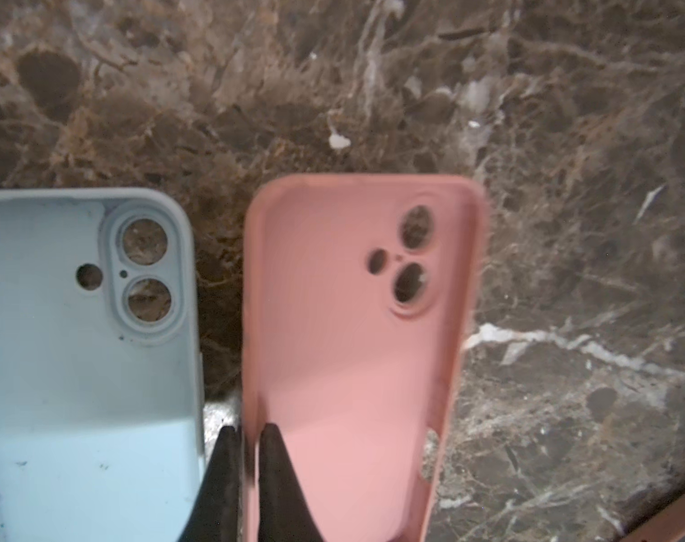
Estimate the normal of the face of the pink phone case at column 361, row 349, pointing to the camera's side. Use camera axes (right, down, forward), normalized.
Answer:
(0.48, 0.20, -0.85)
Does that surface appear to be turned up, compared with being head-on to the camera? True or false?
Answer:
false
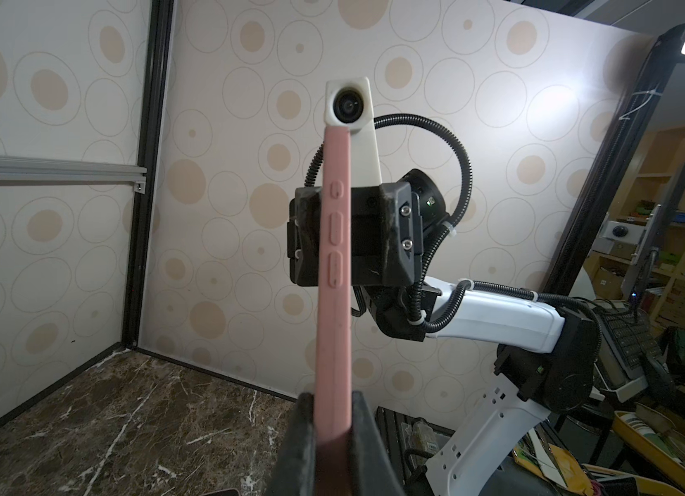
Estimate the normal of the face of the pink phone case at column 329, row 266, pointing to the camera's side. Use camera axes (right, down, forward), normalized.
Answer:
(0.01, -0.37, -0.93)
